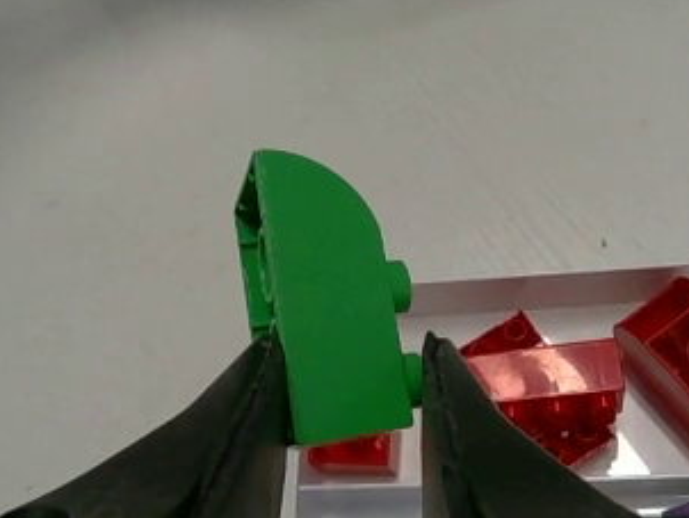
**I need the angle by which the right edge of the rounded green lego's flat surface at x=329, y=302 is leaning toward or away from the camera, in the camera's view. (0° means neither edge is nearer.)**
away from the camera by 13 deg

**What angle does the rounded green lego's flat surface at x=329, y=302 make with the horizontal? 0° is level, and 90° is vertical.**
28 deg

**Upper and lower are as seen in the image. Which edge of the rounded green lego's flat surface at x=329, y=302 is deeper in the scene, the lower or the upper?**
the upper edge

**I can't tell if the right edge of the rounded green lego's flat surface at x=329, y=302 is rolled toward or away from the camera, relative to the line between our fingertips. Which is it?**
away from the camera

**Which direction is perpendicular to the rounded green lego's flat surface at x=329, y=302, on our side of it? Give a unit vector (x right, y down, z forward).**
(0.23, -0.29, -0.93)

